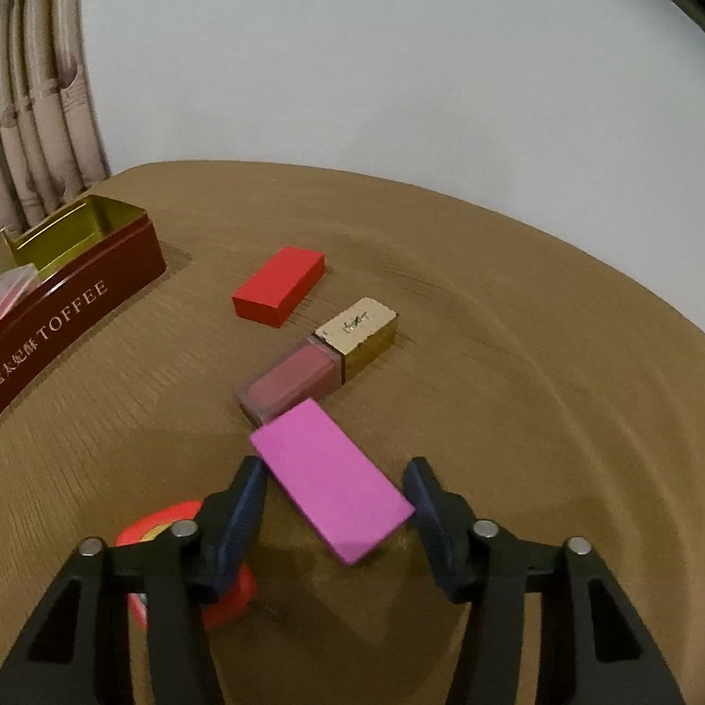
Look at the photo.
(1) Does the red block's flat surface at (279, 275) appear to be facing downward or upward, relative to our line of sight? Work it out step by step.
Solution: Normal (right, down, forward): (-0.01, -0.66, -0.75)
Result: up
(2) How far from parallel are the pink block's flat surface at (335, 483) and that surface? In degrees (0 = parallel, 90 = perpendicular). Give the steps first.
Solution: Normal (right, down, forward): (0.02, -0.65, -0.76)
Other normal: (-0.01, -0.66, -0.75)
Result: 2°
